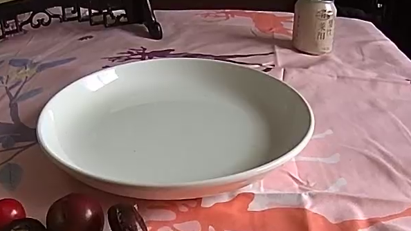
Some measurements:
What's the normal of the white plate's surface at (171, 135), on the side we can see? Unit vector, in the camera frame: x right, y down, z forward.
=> x=0.02, y=-0.88, z=-0.48
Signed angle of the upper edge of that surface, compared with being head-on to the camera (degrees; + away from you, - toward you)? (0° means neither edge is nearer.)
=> 58
